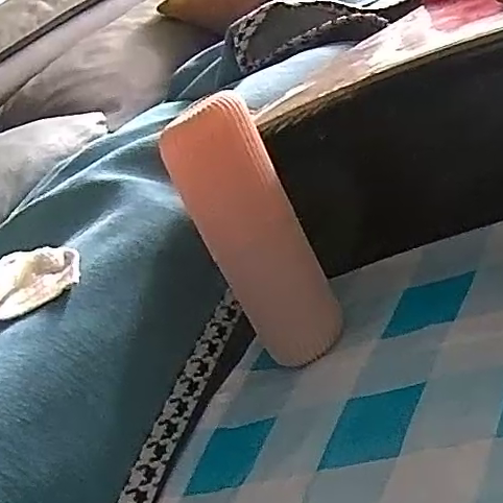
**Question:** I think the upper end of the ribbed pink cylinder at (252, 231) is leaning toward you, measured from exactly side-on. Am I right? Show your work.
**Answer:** Ends: upper (192, 106); lower (320, 355)
Axis, lower to upper (right, down, forward): x=-0.50, y=-0.82, z=-0.29
Result: Yes

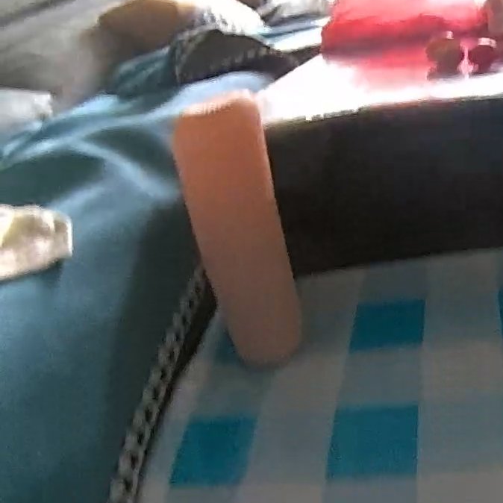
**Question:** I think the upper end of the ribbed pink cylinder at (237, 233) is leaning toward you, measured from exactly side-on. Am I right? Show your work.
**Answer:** Ends: upper (215, 99); lower (273, 365)
Axis, lower to upper (right, down, forward): x=-0.24, y=-0.87, z=-0.42
Result: Yes

